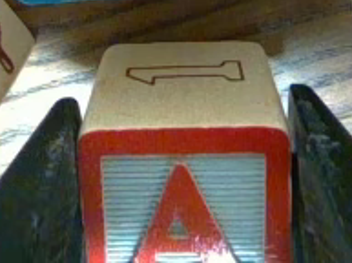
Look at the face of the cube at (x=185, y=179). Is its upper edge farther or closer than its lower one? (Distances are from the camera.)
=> closer
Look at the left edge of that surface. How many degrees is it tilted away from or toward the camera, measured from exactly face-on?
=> 1 deg away
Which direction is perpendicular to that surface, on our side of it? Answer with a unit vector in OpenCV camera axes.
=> (-0.02, 0.41, -0.91)
